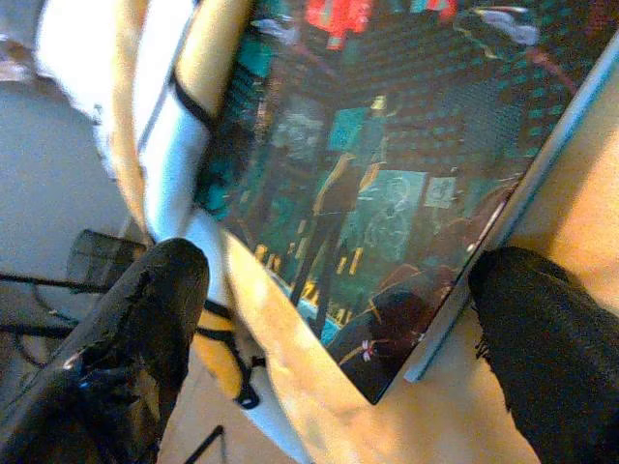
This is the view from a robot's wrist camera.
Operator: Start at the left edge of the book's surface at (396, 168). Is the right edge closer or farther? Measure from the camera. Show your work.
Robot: Normal (right, down, forward): (-0.75, -0.07, -0.66)
Result: Closer.
